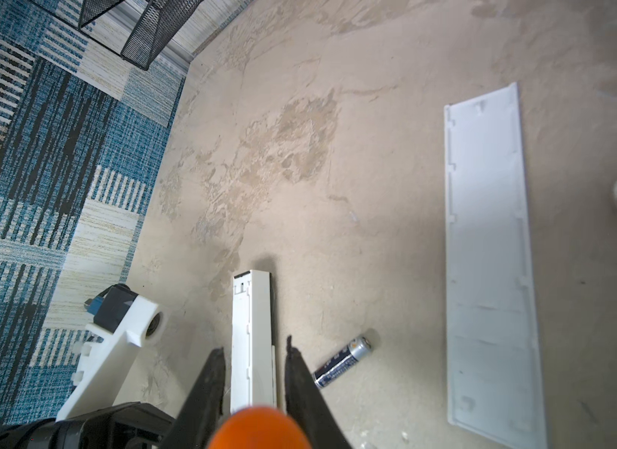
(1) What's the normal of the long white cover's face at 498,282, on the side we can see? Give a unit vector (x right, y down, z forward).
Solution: (-0.62, -0.27, -0.74)
